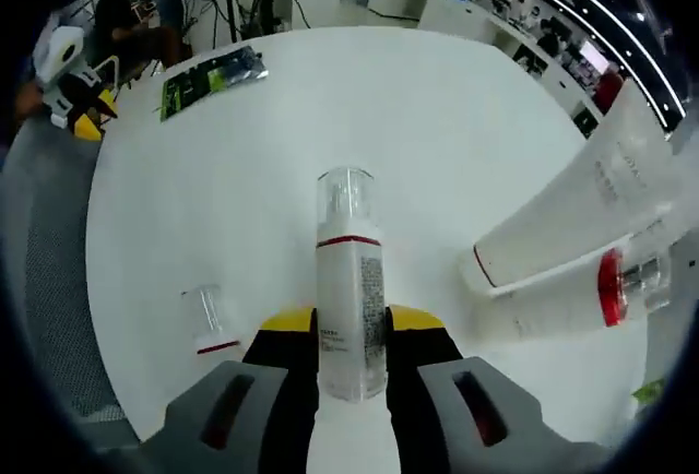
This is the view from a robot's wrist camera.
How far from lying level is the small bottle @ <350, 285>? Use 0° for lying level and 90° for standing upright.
8°
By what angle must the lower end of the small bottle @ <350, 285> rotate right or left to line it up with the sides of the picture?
turn it left by 2°
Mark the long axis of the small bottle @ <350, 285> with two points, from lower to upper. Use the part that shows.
<355, 401> and <345, 167>
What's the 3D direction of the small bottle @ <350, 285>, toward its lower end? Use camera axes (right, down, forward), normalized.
x=0.04, y=0.98, z=-0.19
